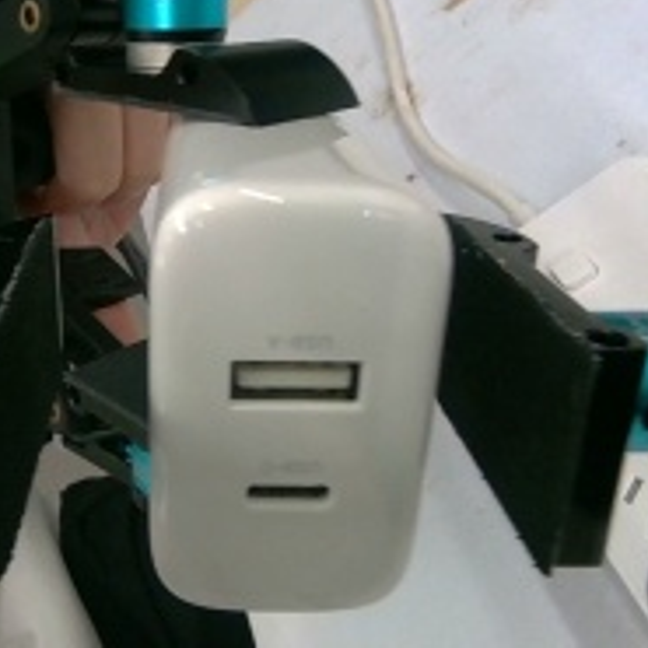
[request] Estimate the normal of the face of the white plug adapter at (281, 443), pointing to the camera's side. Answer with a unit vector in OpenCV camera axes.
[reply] x=0.13, y=0.41, z=-0.90
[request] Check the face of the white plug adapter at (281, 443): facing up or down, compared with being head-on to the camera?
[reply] down
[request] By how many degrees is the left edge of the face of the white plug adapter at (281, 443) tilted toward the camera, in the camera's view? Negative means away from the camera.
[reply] 5
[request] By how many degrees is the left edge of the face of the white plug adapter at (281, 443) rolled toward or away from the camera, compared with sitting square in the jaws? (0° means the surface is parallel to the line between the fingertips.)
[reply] 4 degrees away from the camera
